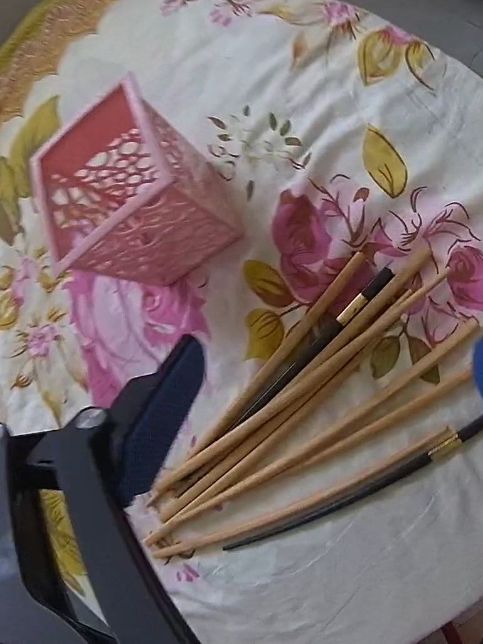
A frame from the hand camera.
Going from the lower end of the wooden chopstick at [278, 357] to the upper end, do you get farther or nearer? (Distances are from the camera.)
nearer
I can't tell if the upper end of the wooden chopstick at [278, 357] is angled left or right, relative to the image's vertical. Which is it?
right
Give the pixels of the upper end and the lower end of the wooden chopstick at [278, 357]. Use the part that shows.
[363, 253] and [192, 458]
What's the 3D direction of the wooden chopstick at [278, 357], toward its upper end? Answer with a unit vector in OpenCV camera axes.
(0.61, -0.75, -0.24)
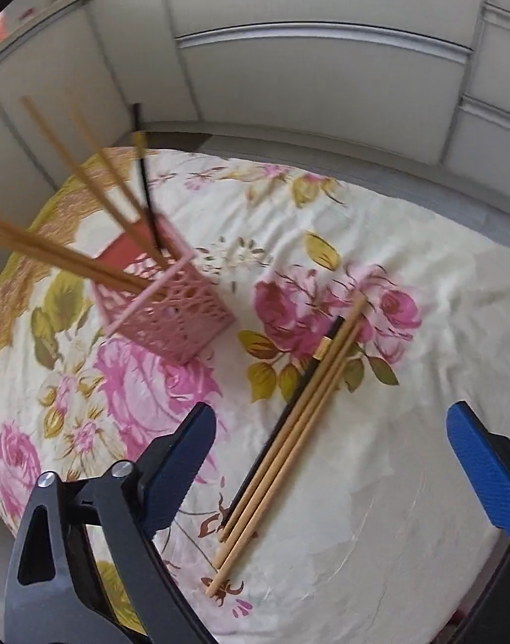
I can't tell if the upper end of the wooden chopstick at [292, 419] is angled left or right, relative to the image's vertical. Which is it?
right
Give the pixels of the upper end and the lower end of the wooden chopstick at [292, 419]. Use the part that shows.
[365, 295] and [219, 540]
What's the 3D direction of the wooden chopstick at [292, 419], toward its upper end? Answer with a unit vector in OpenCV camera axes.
(0.55, -0.81, 0.18)
